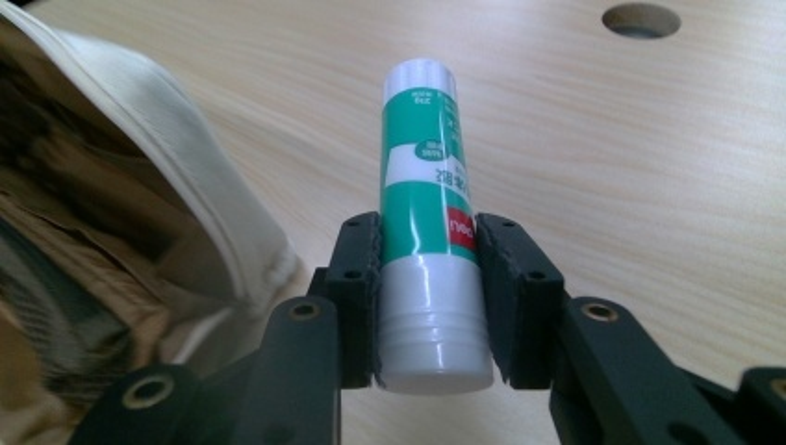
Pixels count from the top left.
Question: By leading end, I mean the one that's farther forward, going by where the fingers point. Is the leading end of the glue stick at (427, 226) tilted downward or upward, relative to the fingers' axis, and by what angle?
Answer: upward by 39°

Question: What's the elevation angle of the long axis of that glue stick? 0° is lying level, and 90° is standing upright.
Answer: 2°

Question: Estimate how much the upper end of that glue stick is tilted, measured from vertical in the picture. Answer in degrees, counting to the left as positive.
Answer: 2

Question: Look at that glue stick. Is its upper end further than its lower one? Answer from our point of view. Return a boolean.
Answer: true

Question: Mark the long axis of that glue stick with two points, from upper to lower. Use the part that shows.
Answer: (421, 59) and (433, 393)

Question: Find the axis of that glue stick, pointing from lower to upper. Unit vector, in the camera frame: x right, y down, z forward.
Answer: [0.02, -0.83, 0.55]

